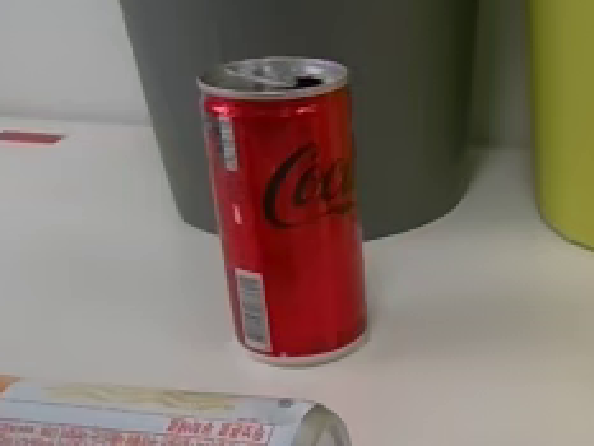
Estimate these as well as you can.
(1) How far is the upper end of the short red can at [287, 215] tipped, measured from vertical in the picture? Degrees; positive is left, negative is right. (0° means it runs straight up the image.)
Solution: 7
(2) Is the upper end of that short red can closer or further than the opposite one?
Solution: Closer
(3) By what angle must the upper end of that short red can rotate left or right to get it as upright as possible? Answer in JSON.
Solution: {"turn": "right", "degrees": 1}
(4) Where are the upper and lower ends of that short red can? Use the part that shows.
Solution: [267, 57] and [306, 364]
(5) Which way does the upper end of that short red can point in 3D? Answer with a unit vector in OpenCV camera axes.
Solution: (-0.10, -0.93, -0.36)
